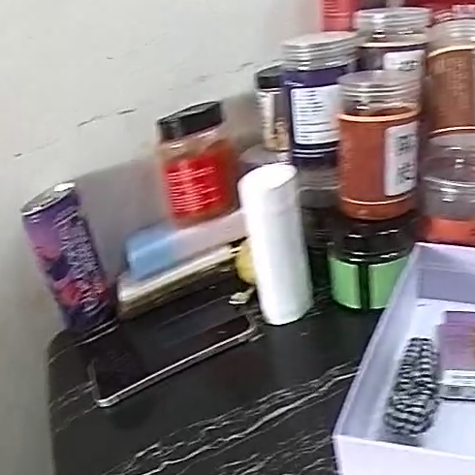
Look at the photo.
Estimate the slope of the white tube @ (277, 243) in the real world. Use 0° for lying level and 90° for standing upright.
89°.
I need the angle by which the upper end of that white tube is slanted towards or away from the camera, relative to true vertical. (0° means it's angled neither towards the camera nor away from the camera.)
1° towards the camera.
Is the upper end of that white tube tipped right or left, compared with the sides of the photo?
Left.
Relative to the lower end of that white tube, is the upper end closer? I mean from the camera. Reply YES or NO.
YES
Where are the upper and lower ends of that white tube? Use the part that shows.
(264, 165) and (291, 322)
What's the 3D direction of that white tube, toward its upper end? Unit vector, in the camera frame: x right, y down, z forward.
x=-0.22, y=-0.86, z=-0.46
